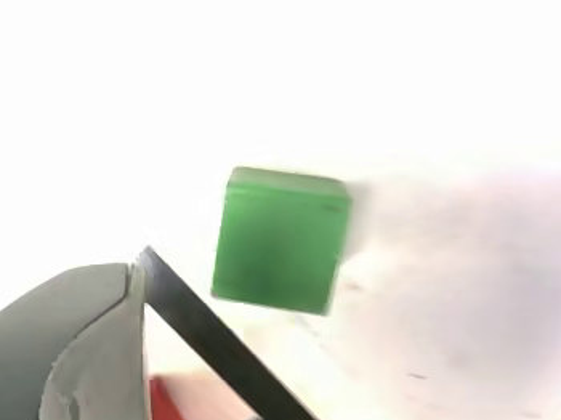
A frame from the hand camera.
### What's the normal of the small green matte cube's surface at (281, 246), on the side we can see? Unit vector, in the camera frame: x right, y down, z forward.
x=0.02, y=0.23, z=-0.97

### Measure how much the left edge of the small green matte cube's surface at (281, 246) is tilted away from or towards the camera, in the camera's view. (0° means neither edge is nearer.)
1° towards

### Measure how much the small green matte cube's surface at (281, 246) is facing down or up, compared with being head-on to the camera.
17° down

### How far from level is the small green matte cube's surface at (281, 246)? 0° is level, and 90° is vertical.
2°

